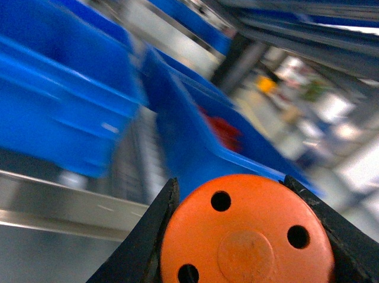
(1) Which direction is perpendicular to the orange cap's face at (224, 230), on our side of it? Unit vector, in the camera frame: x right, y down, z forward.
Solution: (-0.14, -0.36, -0.92)
